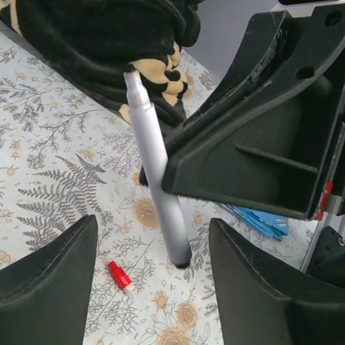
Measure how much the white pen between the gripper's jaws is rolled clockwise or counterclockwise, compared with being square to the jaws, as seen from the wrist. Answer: 15 deg CCW.
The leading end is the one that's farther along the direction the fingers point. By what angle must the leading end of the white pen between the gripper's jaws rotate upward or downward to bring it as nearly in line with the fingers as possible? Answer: Turn it 66 deg down.
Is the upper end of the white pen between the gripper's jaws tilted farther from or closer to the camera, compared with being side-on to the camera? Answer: Closer.
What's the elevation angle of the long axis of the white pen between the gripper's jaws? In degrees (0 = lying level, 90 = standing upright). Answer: 42 deg.
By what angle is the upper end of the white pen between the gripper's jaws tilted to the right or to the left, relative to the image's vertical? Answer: 15 deg left.
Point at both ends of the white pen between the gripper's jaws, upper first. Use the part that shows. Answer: column 129, row 71 and column 183, row 268
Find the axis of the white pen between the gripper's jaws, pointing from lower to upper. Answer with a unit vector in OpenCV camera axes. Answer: [-0.22, -0.88, -0.42]
